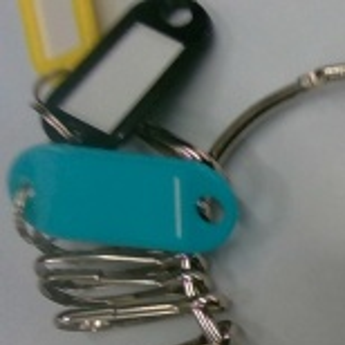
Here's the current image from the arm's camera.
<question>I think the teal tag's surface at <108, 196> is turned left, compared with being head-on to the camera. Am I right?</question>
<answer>yes</answer>
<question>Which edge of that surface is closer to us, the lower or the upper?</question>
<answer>upper</answer>
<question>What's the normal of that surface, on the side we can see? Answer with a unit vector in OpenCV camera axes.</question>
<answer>(-0.44, 0.10, -0.89)</answer>
